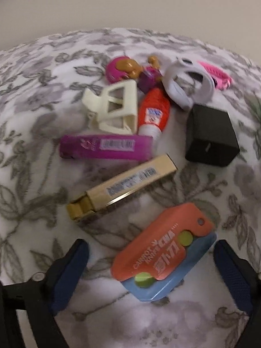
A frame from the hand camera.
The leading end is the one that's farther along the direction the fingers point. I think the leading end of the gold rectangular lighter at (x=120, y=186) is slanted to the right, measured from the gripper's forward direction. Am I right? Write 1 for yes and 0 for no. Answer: 1
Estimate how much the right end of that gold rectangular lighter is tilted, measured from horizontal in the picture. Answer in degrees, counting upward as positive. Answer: 27
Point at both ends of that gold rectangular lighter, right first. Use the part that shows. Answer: (x=173, y=161) and (x=68, y=214)
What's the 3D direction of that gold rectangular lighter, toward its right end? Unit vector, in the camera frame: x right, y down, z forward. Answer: [0.88, -0.43, 0.19]
